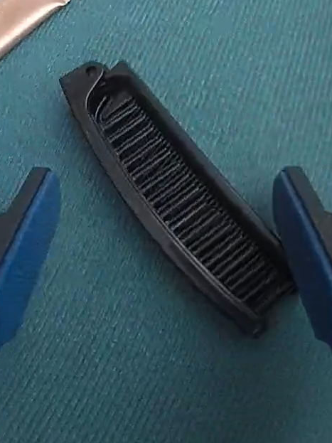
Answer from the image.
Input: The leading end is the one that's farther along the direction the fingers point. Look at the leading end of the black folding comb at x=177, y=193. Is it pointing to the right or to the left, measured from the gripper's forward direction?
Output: to the left
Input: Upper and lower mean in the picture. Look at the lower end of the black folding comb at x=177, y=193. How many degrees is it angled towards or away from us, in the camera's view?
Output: towards us by 10°
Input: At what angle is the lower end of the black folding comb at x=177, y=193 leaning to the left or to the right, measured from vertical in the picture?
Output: to the right by 38°
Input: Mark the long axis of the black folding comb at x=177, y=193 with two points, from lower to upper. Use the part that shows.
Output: x=279, y=317 and x=80, y=63
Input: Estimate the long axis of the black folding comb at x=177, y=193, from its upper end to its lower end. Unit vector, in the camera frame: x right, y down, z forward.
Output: [0.60, 0.80, -0.11]
